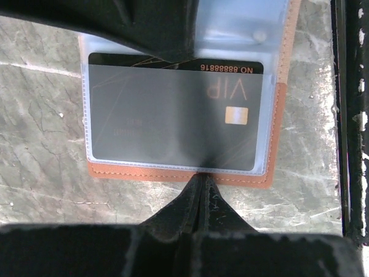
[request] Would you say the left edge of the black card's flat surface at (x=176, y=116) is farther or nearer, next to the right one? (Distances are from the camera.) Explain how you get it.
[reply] Normal (right, down, forward): [-0.17, 0.30, -0.94]
Result: Farther.
